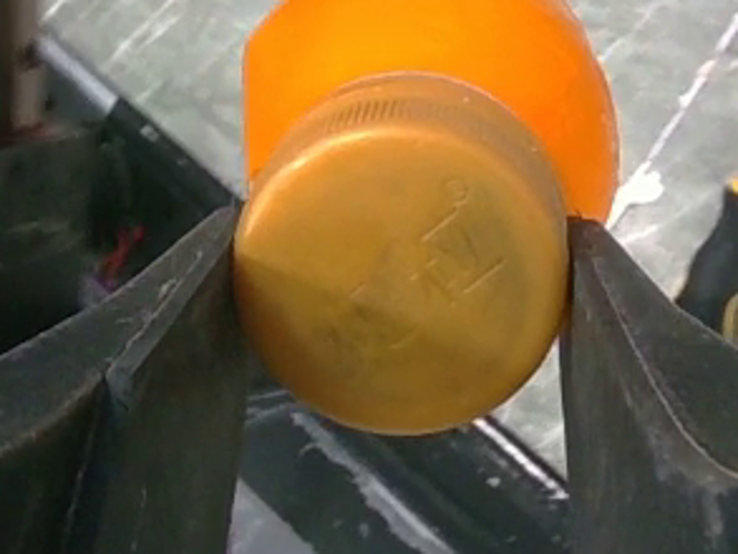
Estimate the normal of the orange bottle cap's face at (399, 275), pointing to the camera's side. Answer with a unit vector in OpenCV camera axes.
(-0.14, 0.34, -0.93)

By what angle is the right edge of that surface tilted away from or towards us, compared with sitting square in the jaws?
towards us by 3 degrees

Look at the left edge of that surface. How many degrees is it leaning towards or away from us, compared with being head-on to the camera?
away from us by 7 degrees

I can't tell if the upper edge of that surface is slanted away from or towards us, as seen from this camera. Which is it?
towards us

